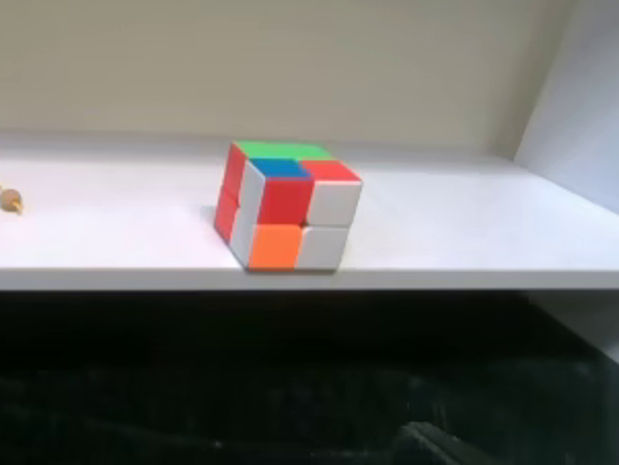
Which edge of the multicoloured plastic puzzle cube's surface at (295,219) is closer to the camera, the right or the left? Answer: left
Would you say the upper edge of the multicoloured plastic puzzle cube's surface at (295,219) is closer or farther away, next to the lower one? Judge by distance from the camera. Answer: closer
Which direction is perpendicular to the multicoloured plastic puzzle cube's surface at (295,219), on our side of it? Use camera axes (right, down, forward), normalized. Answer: [0.37, 0.42, -0.83]
